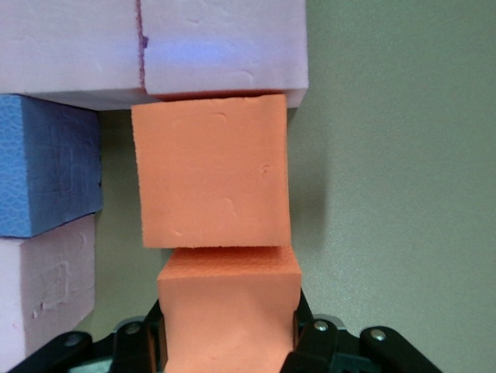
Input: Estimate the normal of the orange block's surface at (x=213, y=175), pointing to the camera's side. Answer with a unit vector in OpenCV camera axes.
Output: x=-0.07, y=0.10, z=-0.99
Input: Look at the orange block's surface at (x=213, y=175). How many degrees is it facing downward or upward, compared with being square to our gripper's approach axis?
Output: 2 degrees up
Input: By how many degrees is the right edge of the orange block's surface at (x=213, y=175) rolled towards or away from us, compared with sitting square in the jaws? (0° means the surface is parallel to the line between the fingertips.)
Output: 3 degrees towards
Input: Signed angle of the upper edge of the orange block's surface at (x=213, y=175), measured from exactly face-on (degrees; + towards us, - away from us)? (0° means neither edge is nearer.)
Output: 3
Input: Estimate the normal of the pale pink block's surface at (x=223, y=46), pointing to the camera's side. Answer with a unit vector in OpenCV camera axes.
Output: x=-0.07, y=0.14, z=-0.99
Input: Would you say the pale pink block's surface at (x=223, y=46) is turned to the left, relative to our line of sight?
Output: yes
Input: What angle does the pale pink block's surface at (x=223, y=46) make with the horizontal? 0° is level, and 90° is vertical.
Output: 1 degree
